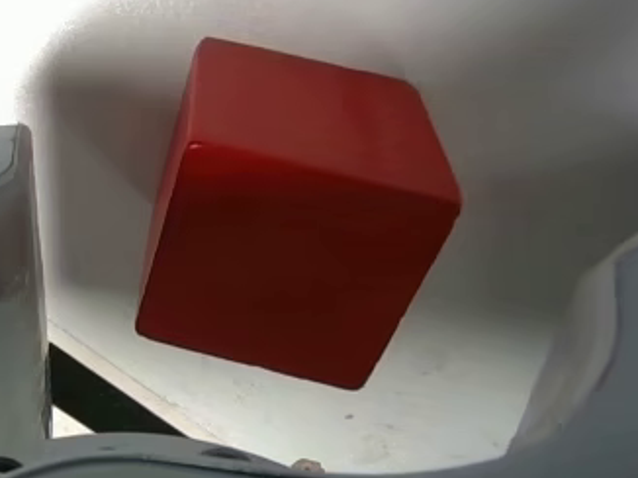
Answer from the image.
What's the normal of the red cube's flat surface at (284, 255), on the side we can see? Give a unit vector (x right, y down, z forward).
x=0.07, y=0.55, z=-0.83
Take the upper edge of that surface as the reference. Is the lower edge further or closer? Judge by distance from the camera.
further
